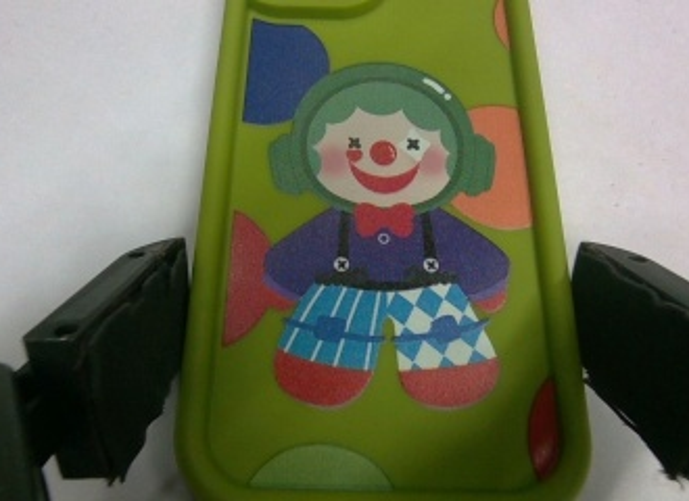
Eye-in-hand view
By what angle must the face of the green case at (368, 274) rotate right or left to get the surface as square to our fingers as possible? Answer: Turn it left by 1 degree
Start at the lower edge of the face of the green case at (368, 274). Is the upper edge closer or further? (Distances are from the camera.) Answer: Further
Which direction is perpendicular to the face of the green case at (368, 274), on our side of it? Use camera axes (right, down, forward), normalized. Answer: [0.03, -0.30, -0.95]
